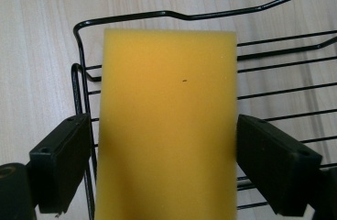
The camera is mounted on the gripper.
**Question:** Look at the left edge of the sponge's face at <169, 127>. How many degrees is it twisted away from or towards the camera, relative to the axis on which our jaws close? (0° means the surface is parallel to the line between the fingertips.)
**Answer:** 0°

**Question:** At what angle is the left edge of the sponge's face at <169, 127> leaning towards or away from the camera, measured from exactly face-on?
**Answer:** towards by 8°

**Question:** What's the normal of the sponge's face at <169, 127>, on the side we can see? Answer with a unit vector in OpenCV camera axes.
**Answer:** (0.13, -0.08, -0.99)

